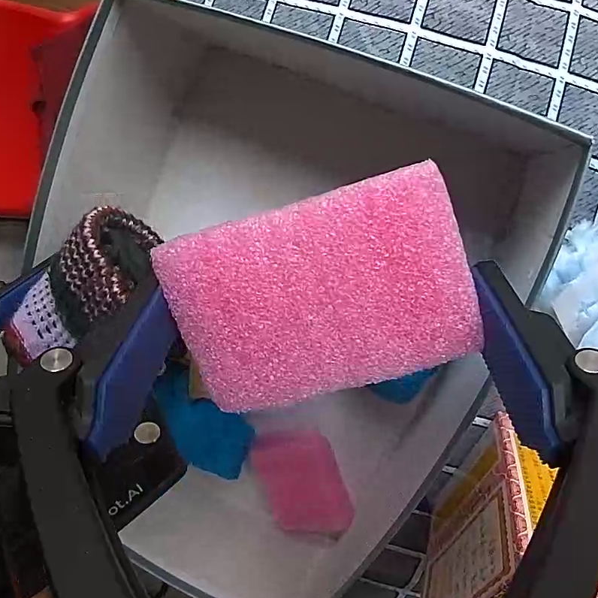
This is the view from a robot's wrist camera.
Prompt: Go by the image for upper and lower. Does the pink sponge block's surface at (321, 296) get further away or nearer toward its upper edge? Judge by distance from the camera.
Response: nearer

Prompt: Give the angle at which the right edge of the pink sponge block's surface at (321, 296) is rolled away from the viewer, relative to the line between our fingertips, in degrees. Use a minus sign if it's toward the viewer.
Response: -3

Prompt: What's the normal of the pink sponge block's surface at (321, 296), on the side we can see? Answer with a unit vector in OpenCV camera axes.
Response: (-0.10, 0.23, -0.97)

